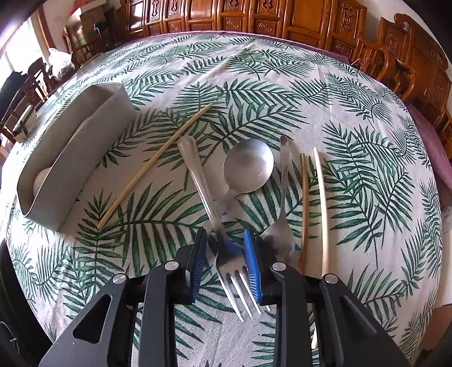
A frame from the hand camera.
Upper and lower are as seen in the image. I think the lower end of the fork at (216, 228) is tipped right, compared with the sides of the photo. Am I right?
yes

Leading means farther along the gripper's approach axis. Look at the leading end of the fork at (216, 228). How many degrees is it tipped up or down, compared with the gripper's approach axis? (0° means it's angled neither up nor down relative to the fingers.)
49° up

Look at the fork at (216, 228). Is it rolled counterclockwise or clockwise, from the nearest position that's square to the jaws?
counterclockwise

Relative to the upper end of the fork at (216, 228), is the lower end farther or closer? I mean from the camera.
closer

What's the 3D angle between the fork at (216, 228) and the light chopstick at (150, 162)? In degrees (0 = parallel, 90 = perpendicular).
53°

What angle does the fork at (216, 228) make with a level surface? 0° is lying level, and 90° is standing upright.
0°

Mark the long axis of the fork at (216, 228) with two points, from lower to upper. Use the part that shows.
(249, 319) and (187, 135)

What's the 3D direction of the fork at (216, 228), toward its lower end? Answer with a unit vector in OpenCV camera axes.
[0.33, 0.83, -0.45]

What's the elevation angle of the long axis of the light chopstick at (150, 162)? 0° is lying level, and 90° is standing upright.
1°

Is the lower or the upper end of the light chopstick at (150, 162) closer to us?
the lower end

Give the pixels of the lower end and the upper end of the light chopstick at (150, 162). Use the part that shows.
(98, 229) and (211, 103)

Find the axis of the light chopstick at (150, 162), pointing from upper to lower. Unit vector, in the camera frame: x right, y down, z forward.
[-0.56, 0.75, -0.36]

